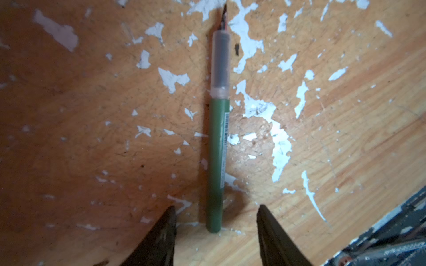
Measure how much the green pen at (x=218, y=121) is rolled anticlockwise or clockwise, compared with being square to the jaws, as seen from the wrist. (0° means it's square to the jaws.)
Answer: 2° clockwise
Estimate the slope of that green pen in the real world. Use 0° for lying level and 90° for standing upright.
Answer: 1°
